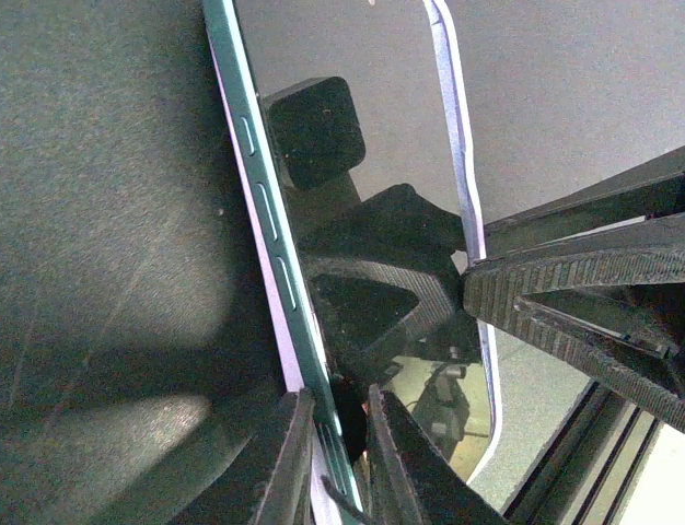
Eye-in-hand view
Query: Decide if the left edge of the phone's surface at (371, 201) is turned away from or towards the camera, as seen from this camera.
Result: Towards
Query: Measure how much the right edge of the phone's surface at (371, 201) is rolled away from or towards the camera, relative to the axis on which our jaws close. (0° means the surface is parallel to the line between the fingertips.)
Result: 40° away
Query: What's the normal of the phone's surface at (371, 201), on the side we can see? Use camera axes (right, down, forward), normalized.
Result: x=0.64, y=-0.06, z=-0.77
